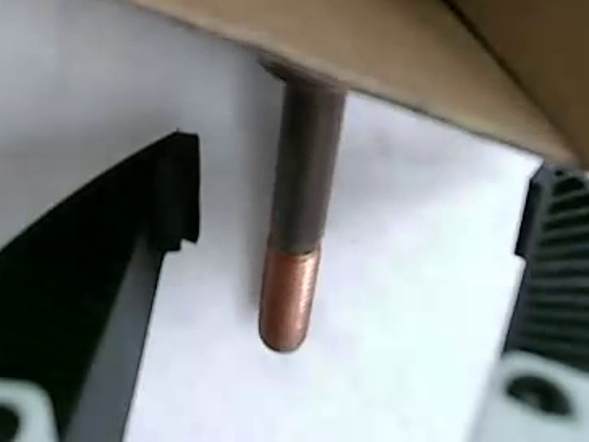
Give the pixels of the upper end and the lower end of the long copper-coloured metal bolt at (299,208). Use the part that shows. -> (317,76) and (279,351)
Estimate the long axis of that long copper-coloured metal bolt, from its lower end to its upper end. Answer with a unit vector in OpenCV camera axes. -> [0.12, -0.79, -0.60]
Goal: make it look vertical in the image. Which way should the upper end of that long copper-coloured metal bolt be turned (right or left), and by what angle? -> Turn it left by 8 degrees
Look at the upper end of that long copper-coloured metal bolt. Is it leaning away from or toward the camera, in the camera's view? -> Toward
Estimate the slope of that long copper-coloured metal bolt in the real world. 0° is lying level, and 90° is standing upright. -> 0 degrees
